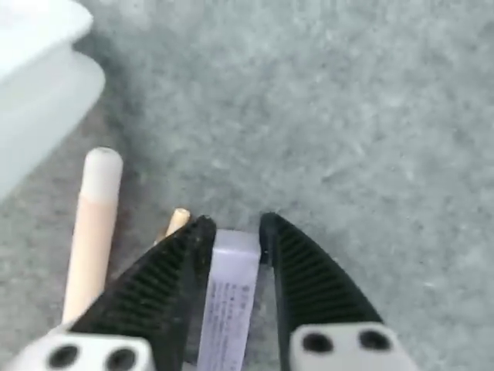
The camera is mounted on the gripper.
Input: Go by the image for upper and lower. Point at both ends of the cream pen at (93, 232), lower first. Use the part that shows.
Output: (77, 324) and (108, 148)
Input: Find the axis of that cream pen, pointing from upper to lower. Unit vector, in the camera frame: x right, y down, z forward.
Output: [-0.26, 0.93, 0.25]
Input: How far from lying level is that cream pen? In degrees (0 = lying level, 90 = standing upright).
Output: 0°.
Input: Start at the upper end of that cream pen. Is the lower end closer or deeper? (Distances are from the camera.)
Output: Deeper.
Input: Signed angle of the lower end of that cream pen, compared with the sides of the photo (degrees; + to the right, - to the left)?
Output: -10
